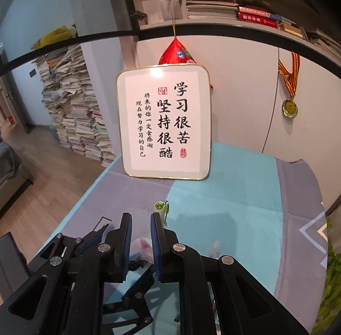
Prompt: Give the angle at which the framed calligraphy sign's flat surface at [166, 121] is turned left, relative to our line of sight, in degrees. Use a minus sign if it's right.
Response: 8

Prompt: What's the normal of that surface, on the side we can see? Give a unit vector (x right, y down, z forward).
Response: x=-0.12, y=0.30, z=-0.95

